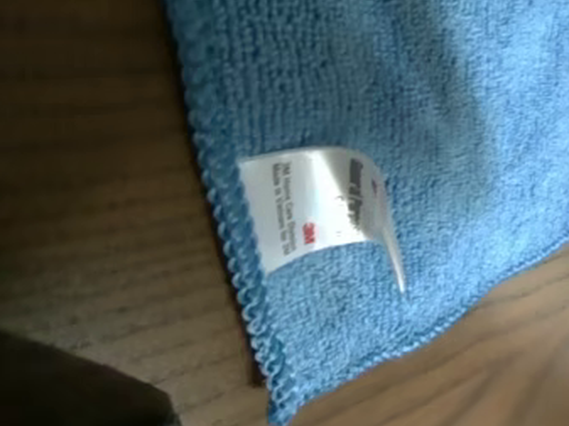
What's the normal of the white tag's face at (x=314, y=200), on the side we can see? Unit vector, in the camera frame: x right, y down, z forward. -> (0.49, 0.30, -0.82)
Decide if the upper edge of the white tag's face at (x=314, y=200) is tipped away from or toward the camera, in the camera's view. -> Toward.
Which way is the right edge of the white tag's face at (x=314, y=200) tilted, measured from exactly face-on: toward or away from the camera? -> Away.
